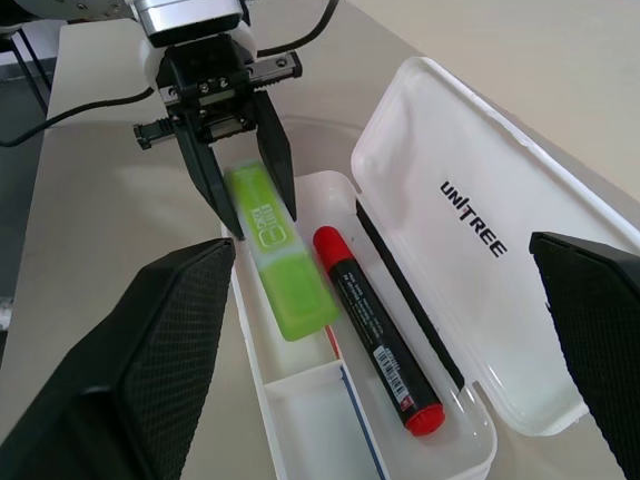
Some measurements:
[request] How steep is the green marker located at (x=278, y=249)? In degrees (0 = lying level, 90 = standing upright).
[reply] 12°
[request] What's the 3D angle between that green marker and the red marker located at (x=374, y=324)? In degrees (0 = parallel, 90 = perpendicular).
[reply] 12°
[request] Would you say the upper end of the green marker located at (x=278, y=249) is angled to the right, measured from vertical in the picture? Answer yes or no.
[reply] no
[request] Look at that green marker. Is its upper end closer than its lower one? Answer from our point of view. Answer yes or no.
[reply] no
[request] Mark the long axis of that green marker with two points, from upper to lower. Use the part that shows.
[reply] (x=242, y=165) and (x=314, y=332)
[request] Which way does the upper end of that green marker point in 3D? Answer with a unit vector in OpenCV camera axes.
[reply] [-0.39, -0.78, 0.49]
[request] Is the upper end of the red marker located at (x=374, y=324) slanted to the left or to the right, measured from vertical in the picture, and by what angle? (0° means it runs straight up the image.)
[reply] 28° to the left
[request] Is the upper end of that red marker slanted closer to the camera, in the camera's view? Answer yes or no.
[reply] no
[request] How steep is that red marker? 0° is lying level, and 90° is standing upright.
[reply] 0°
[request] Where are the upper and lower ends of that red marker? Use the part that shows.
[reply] (x=322, y=227) and (x=432, y=432)
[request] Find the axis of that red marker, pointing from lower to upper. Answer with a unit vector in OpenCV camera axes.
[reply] [-0.34, -0.66, 0.66]
